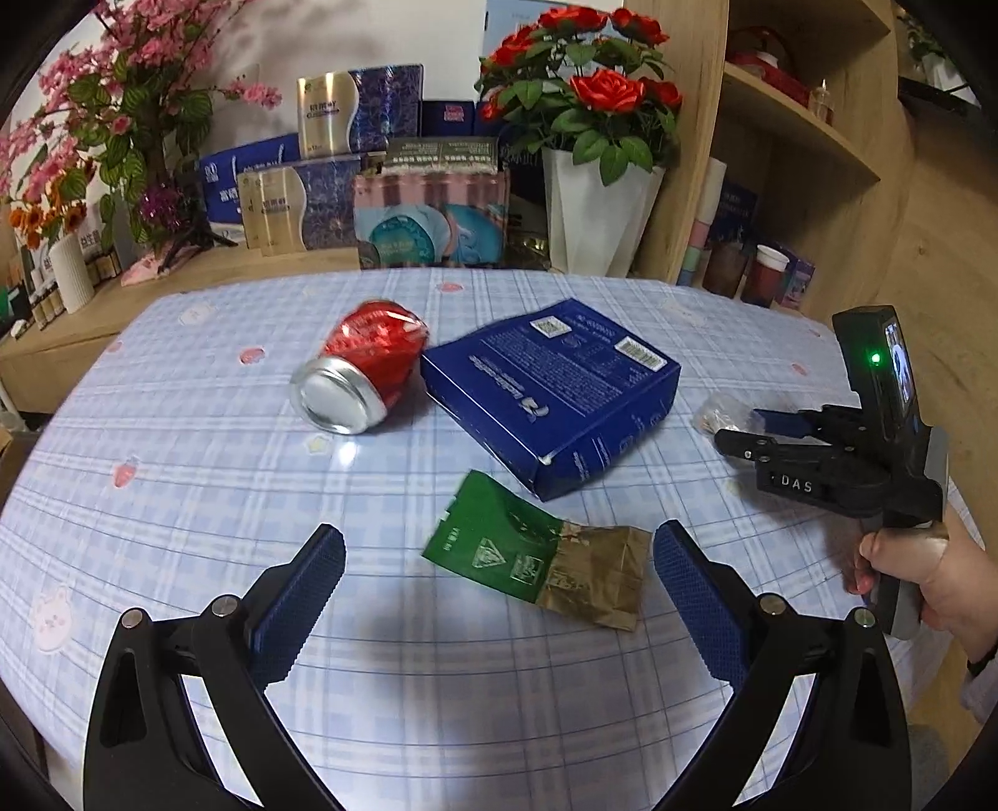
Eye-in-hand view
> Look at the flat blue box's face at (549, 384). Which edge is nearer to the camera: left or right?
left
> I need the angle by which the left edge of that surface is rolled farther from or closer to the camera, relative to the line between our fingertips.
closer by 5 deg
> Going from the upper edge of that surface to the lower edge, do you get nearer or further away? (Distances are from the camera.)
nearer
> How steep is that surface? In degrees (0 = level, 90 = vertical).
2 deg
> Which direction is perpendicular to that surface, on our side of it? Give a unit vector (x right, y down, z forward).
[0.10, -0.76, -0.64]
